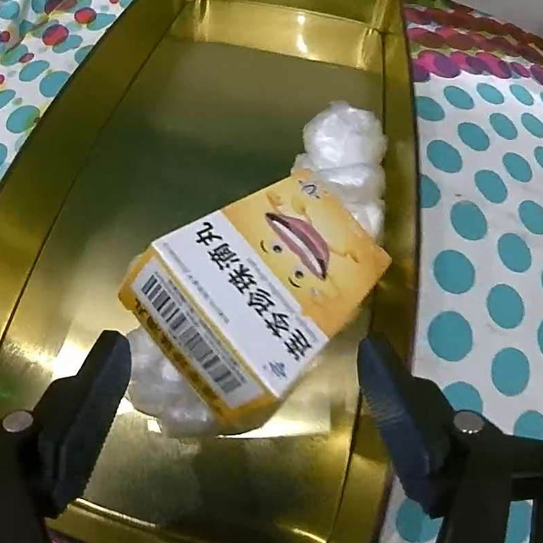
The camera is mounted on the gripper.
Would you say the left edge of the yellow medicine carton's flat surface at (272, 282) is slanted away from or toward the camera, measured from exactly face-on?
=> toward
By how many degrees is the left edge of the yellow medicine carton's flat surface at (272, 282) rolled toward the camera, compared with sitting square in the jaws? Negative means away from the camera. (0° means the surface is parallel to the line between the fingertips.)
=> 27
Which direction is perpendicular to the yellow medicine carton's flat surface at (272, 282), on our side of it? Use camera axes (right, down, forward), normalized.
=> (0.51, -0.49, -0.71)
